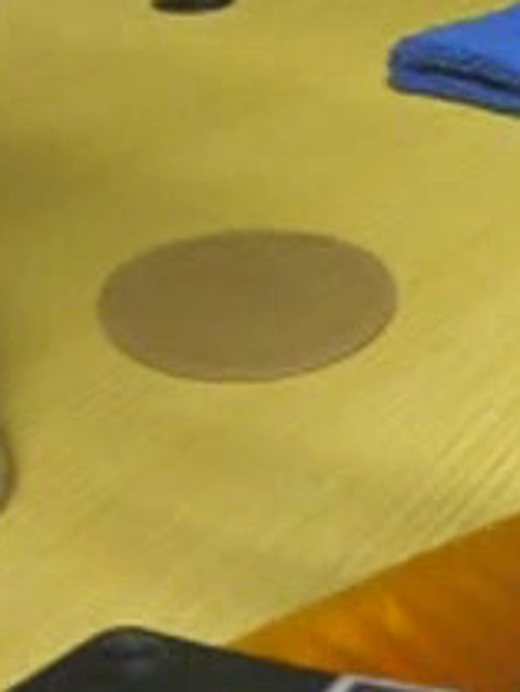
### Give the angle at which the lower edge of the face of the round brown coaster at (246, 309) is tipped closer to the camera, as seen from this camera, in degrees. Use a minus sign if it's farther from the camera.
54

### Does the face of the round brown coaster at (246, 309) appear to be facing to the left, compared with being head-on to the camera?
Yes

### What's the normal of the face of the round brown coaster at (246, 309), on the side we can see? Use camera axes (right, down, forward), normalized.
[-0.15, -0.78, -0.61]

